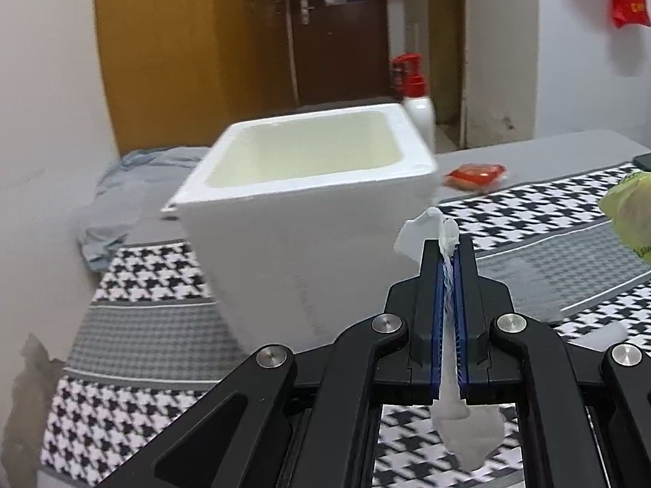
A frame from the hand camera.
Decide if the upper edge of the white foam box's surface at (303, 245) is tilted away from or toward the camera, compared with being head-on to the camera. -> Toward the camera.
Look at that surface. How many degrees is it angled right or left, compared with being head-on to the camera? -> Left by 4°.
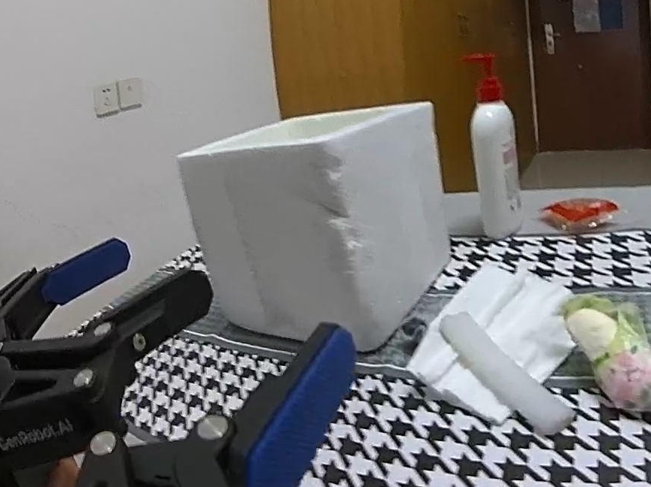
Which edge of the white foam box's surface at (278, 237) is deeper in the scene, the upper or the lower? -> The lower edge.
